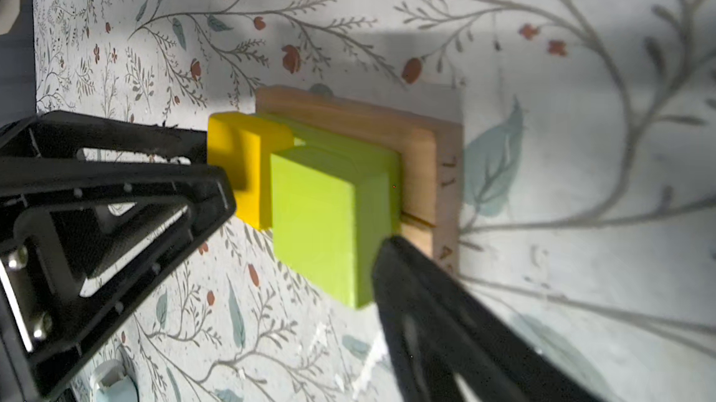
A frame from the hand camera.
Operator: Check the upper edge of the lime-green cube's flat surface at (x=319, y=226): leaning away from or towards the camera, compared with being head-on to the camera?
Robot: towards
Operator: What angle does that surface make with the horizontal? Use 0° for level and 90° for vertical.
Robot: 2 degrees
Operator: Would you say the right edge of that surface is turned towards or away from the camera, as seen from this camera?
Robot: towards
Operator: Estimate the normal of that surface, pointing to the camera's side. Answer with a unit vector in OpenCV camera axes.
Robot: (-0.60, 0.24, -0.77)
